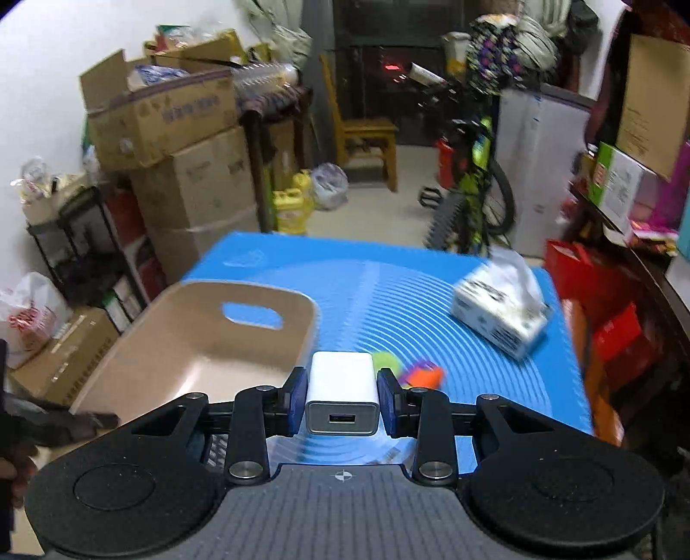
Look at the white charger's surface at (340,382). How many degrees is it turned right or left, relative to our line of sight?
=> Right by 2 deg
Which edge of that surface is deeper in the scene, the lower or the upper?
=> Upper
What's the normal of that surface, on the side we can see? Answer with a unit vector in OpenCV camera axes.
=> (0.03, -0.92, -0.39)
